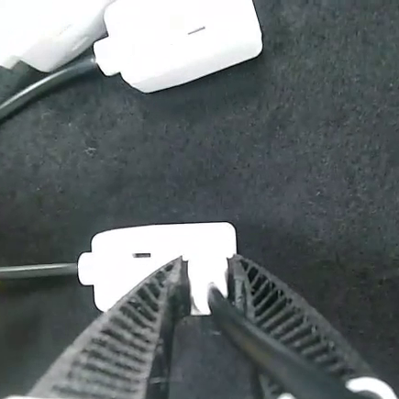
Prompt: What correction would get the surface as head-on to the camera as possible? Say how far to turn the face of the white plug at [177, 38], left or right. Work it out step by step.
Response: Normal (right, down, forward): [-0.27, 0.04, -0.96]
Result: Turn it 19 degrees right

